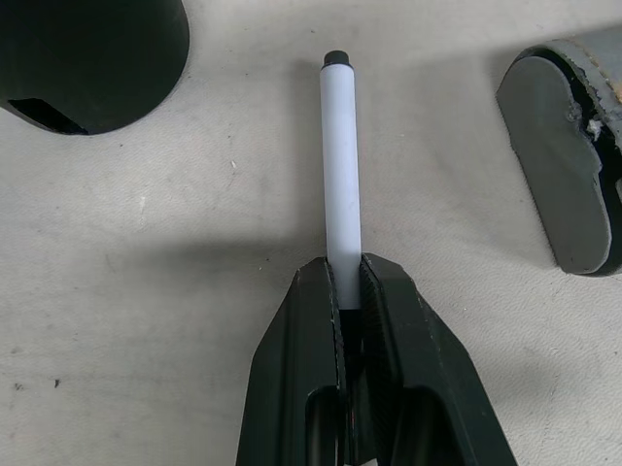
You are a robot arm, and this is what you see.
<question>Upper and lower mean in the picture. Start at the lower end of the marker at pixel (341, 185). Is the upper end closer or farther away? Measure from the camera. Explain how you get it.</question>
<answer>Ends: upper (333, 51); lower (347, 309)
Axis, lower to upper (right, down, forward): [-0.03, -0.97, 0.25]
Result: farther away</answer>
